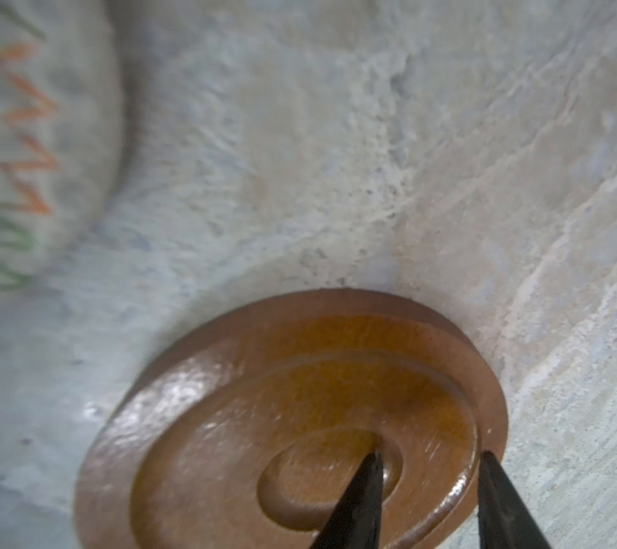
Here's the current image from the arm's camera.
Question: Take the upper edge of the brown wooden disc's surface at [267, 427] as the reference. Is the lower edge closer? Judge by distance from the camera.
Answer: Nope.

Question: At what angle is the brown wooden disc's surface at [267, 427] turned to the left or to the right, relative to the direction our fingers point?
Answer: 17° right.

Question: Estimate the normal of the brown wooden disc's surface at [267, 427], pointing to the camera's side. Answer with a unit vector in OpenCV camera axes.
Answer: x=-0.04, y=0.38, z=-0.92

